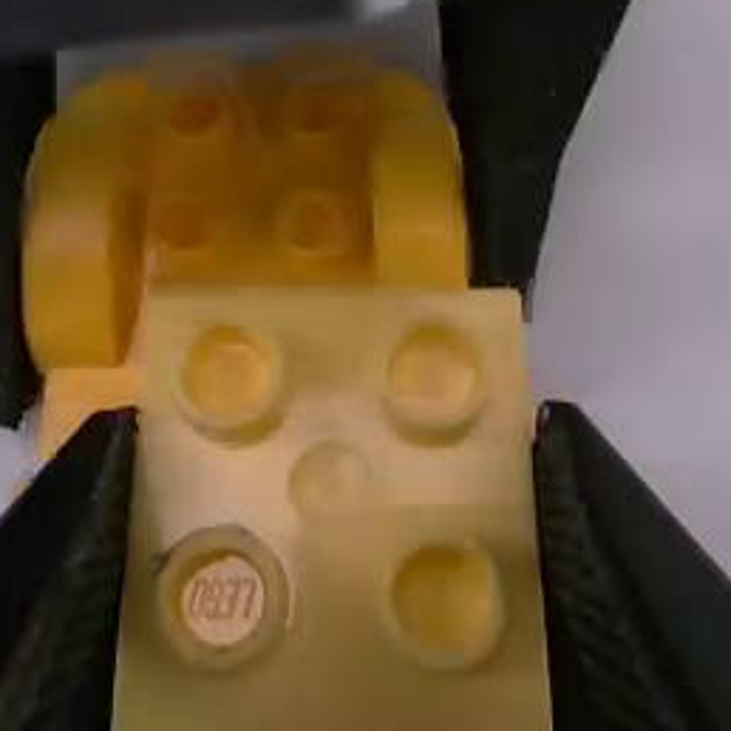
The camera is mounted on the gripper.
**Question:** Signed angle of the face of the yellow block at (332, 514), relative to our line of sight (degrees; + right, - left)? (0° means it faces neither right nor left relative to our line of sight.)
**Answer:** -3

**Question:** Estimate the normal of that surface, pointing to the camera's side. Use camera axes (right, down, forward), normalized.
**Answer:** x=-0.02, y=-0.24, z=-0.97

